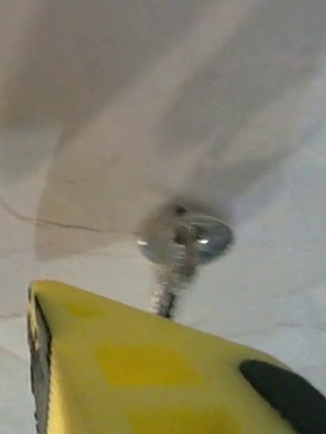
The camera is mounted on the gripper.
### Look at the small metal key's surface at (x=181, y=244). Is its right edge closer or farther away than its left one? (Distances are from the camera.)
farther away

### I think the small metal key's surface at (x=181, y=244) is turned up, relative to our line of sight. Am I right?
nope

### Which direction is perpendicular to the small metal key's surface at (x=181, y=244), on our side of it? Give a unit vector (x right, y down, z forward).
x=0.24, y=0.68, z=-0.69

